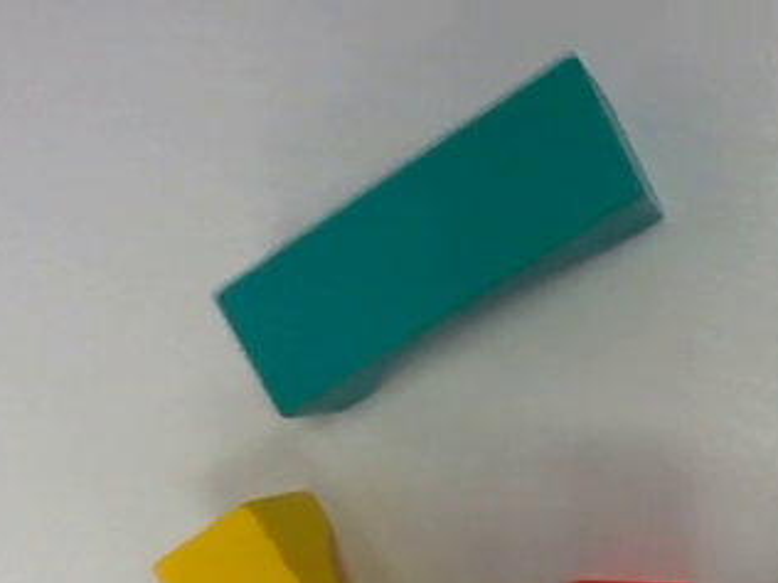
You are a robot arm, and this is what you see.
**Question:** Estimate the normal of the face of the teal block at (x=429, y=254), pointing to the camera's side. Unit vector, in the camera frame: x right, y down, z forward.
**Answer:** x=-0.37, y=-0.05, z=-0.93

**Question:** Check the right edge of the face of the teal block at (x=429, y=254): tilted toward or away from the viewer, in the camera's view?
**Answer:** toward

